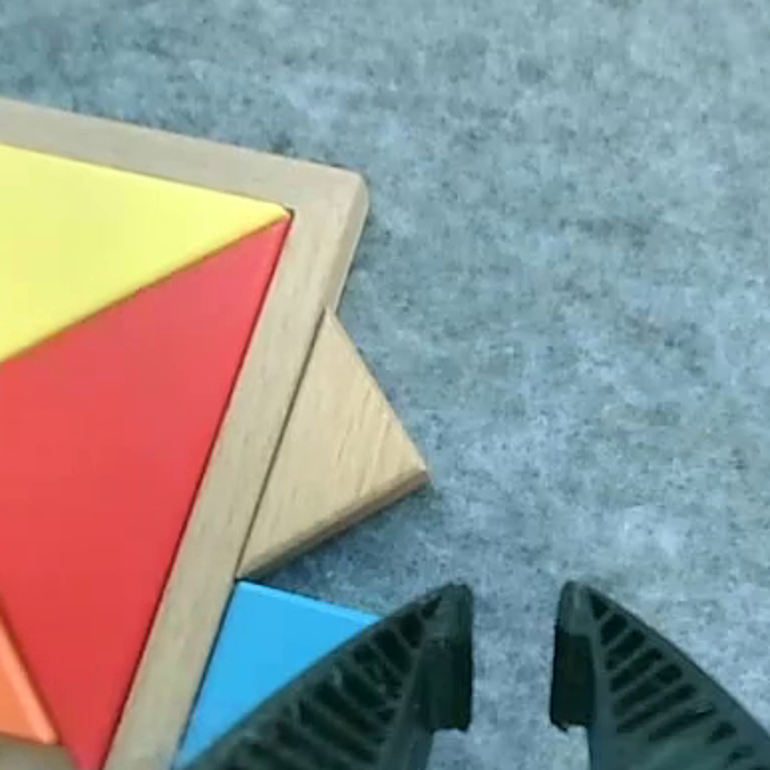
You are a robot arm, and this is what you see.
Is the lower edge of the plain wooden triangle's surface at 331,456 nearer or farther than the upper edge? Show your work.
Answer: Normal (right, down, forward): (-0.16, -0.34, -0.93)
Result: nearer
